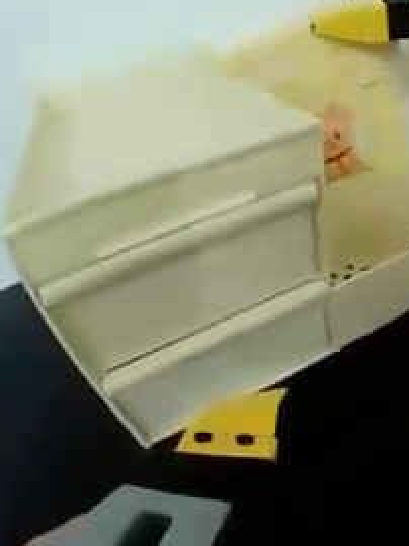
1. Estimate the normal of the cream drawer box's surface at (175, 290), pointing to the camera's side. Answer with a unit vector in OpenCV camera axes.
x=0.34, y=0.58, z=-0.74
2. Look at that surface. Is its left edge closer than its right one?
yes
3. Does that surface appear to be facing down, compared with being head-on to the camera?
yes
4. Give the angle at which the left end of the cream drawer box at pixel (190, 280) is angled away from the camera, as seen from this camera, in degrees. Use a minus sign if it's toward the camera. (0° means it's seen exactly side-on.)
-5
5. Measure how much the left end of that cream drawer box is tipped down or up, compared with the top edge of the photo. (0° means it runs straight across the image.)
24 degrees down
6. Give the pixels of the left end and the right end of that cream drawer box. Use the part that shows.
(55, 340) and (330, 220)
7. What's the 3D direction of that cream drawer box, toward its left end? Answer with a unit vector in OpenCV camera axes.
x=-0.91, y=0.39, z=-0.11
